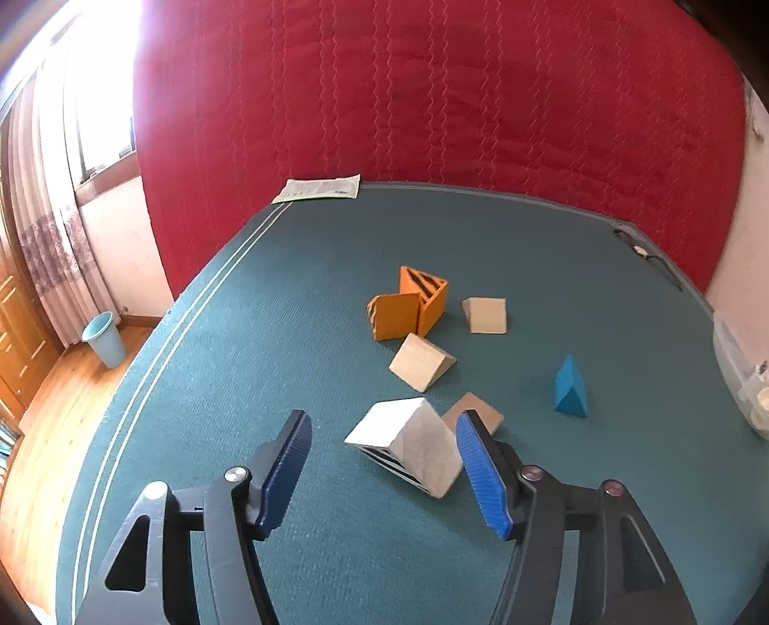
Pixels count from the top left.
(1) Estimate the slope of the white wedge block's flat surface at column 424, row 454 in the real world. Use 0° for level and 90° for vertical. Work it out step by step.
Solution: Normal (right, down, forward): (0.57, -0.10, -0.82)
Up: (0.00, -0.76, -0.65)
Result: 53 deg
